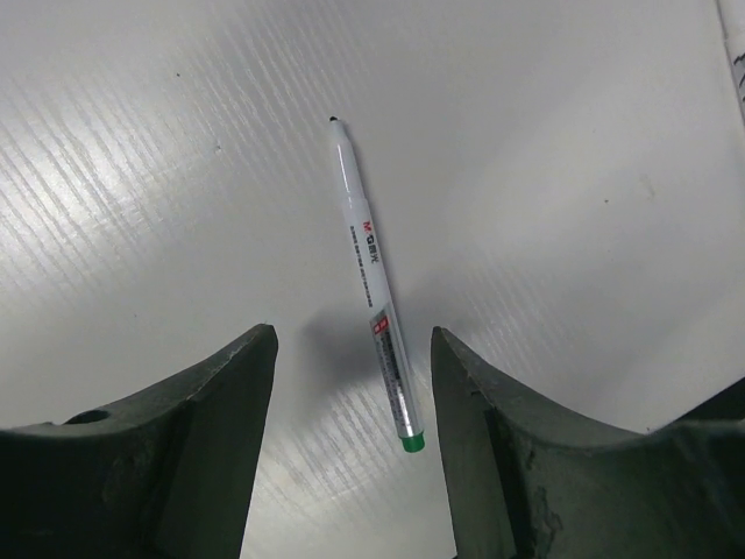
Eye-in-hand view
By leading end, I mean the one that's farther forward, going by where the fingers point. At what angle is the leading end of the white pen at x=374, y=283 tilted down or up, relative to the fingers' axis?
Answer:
up by 47 degrees
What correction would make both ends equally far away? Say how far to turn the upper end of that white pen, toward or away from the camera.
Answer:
turn it away from the camera by 8 degrees
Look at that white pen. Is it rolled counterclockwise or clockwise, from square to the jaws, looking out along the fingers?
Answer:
counterclockwise
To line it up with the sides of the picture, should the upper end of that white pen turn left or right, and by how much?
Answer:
turn it right by 13 degrees
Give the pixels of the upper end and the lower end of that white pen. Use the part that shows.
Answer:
x=334, y=116 and x=414, y=451
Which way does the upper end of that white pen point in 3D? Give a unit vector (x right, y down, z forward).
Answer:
(-0.23, -0.97, -0.11)
